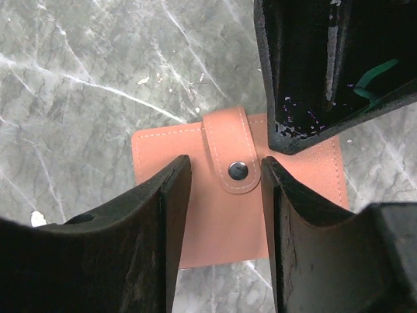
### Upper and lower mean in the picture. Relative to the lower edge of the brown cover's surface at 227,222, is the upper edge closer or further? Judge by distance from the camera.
Closer

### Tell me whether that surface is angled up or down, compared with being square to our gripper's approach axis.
Up

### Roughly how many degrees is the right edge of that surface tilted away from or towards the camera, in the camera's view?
Towards by 7°

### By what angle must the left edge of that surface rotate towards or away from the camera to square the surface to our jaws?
Turn it towards the camera by 5°

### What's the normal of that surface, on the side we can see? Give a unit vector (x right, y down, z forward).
(-0.17, 0.26, -0.95)

